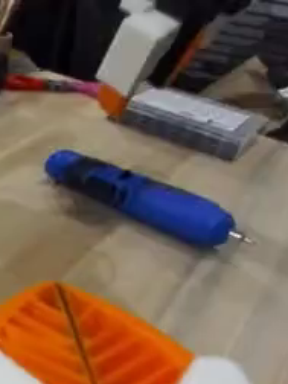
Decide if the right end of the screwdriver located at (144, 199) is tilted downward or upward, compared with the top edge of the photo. Downward.
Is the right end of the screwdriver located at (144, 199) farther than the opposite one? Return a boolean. False
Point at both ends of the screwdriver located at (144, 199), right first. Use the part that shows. (252, 244) and (47, 158)
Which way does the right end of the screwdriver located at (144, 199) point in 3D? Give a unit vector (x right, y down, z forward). (0.86, 0.40, -0.33)
